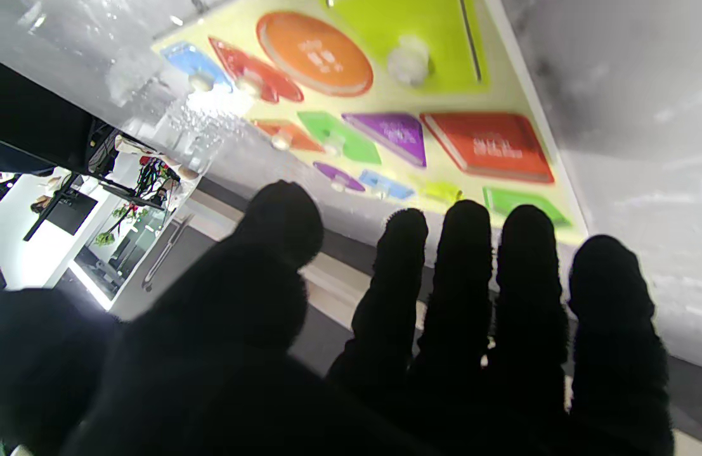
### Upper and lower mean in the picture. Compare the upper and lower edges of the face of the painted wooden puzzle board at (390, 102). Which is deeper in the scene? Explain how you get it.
Normal (right, down, forward): [-0.43, 0.89, -0.14]
Result: Lower.

